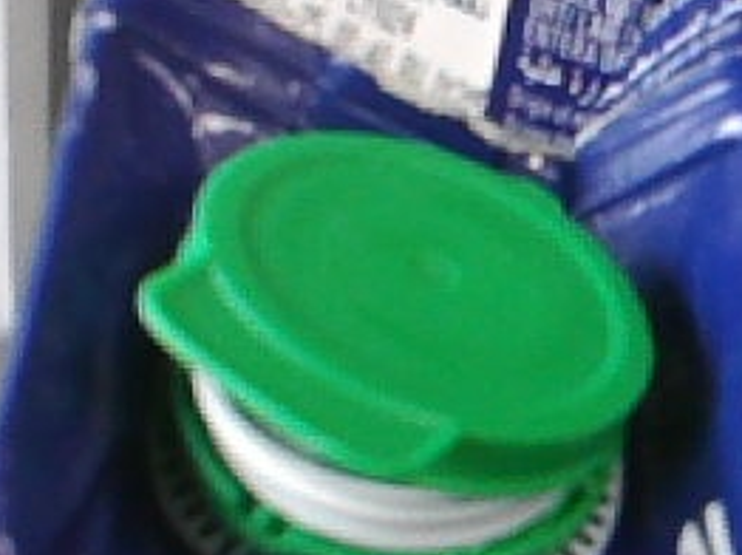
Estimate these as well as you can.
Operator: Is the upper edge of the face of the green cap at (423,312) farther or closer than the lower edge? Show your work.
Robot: Normal (right, down, forward): (0.24, -0.71, -0.66)
Result: Farther
